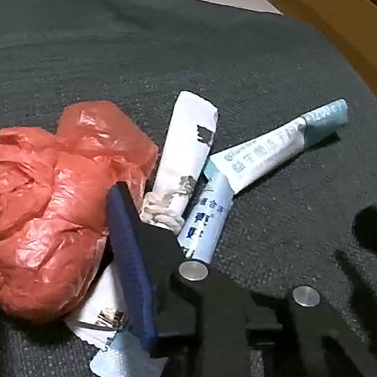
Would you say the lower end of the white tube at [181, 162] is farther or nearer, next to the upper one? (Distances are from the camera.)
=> Nearer
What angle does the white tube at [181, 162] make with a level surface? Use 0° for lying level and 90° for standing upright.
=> 0 degrees
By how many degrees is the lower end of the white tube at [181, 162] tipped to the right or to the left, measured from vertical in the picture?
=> Left by 19 degrees
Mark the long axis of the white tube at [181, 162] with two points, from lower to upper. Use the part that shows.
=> [157, 227] and [202, 96]
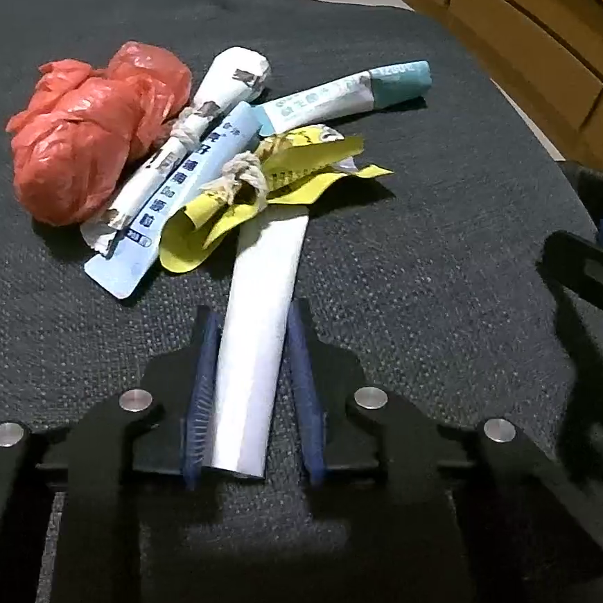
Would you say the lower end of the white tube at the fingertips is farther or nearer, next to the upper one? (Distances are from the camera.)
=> Nearer
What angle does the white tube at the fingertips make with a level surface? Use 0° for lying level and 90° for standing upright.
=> 3 degrees
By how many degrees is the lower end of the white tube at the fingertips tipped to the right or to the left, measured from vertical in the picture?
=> Left by 9 degrees
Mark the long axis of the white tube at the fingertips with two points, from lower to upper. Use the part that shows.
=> [233, 473] and [274, 201]
